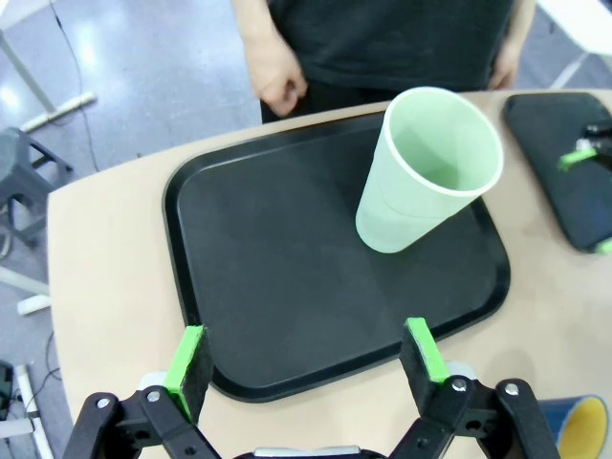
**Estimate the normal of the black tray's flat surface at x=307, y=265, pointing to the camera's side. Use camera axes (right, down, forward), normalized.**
x=0.06, y=-0.34, z=-0.94

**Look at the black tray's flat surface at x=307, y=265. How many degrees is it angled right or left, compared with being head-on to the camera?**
right by 4 deg

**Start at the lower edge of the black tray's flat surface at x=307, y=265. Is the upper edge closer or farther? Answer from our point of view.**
farther

